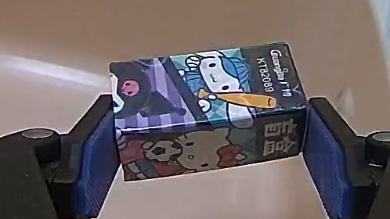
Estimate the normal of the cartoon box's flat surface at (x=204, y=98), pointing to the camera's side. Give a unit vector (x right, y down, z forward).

(0.03, -0.56, -0.83)

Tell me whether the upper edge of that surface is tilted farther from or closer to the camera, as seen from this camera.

farther

